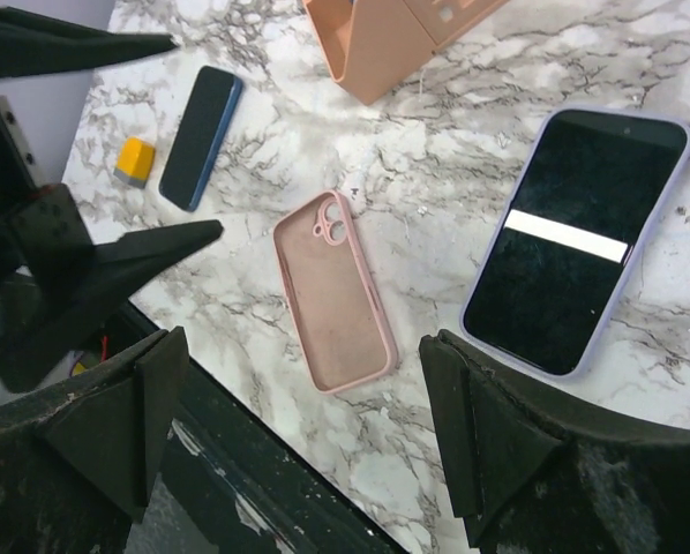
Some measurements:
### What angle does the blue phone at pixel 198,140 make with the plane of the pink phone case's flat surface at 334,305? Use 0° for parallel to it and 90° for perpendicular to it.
1 degree.

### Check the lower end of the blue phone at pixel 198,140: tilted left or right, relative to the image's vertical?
Left.

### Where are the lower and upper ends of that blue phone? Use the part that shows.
175,207 and 223,70

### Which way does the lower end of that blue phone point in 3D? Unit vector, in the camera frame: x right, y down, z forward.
(-0.41, 0.89, 0.19)

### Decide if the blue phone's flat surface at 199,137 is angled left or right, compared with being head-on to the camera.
Left.

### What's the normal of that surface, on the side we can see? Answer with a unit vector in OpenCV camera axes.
(-0.57, -0.08, -0.82)

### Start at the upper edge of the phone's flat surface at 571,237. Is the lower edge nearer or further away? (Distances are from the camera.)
Nearer.

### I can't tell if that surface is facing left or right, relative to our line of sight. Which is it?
Left.

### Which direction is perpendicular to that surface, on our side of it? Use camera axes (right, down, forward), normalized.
(-0.57, -0.11, -0.82)

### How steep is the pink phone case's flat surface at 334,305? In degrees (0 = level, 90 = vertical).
1 degree.

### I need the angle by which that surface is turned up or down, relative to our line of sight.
Up by 3 degrees.

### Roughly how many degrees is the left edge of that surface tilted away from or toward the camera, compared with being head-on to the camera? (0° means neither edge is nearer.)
Away by 35 degrees.

